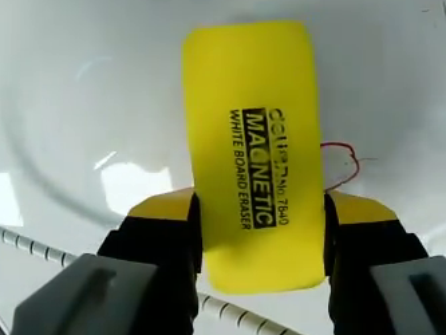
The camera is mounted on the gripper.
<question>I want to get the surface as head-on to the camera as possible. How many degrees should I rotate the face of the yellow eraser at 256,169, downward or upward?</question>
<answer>Turn it upward by 11°</answer>
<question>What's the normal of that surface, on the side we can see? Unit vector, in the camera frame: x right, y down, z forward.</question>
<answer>x=-0.13, y=0.19, z=-0.97</answer>
